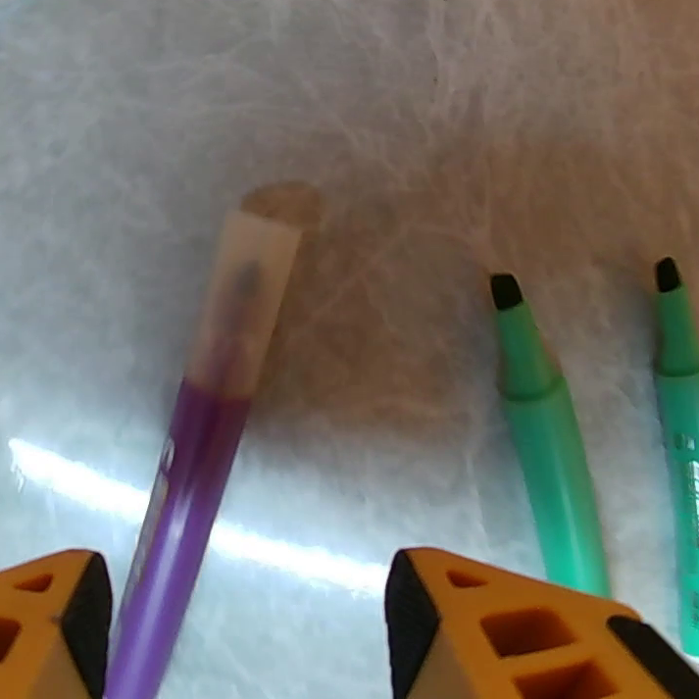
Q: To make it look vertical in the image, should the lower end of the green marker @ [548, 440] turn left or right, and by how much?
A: turn it 14° left
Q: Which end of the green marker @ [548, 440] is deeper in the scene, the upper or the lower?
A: lower
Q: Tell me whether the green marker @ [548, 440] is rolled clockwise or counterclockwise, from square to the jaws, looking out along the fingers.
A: counterclockwise
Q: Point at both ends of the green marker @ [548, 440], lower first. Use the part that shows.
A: [582, 605] and [499, 272]
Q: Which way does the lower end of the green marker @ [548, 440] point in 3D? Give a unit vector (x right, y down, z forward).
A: (0.34, 0.92, 0.18)
